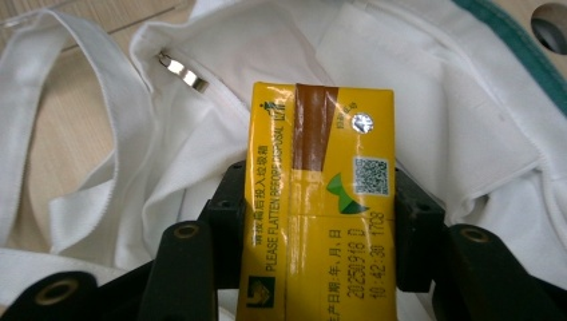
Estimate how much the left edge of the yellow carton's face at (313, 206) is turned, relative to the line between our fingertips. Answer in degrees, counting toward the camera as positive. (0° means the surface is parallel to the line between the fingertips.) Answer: -1
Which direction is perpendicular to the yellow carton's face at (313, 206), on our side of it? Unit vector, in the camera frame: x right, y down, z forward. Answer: (-0.01, -0.20, -0.98)
